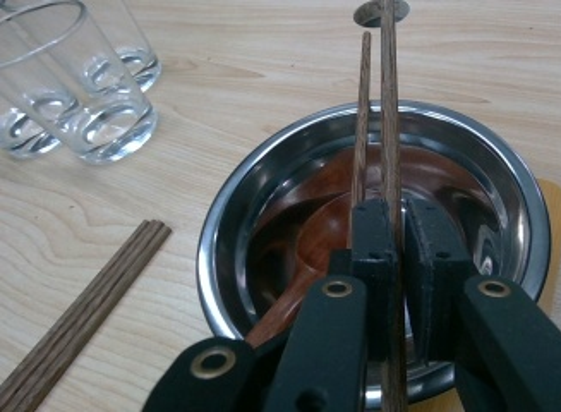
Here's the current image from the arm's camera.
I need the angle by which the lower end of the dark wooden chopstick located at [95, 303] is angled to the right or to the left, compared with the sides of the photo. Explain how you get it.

Ends: lower [6, 411]; upper [161, 222]
Result: 39 degrees left.

